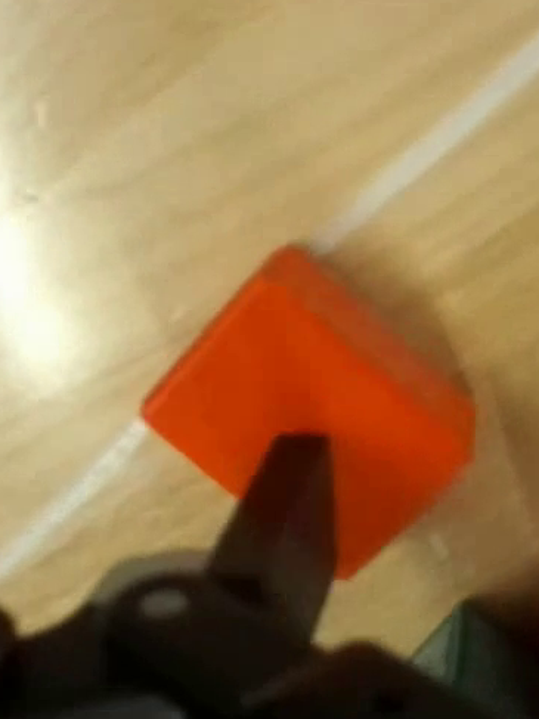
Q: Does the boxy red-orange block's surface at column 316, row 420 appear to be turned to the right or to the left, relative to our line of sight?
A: left
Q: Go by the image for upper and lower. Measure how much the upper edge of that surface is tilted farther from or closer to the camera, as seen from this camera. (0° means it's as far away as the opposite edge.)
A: 21 degrees closer
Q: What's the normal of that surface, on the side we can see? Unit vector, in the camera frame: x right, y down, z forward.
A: x=-0.27, y=0.29, z=-0.92
